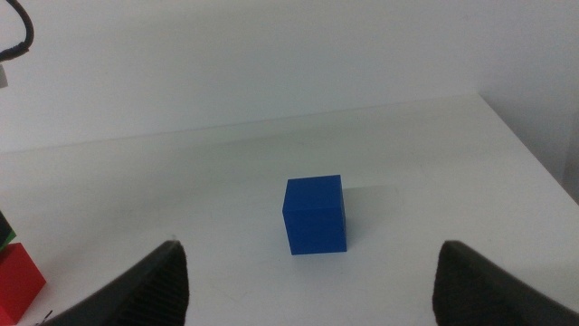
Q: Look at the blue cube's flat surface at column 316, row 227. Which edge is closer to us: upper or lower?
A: the upper edge
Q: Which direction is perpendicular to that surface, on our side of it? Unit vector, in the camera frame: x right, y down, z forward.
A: [-0.06, 0.64, -0.76]
